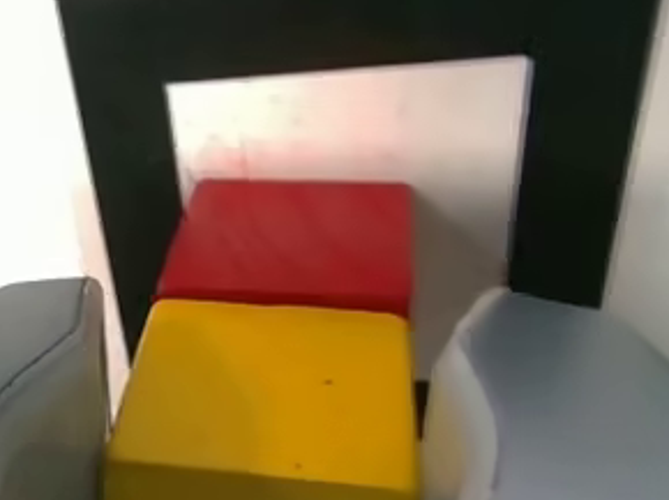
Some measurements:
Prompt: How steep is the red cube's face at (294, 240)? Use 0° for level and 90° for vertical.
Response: 87°

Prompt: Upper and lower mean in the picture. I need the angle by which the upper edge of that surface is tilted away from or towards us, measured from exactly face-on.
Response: 62° away from us

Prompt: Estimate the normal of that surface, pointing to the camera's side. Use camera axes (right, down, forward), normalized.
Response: x=0.05, y=-0.88, z=-0.48

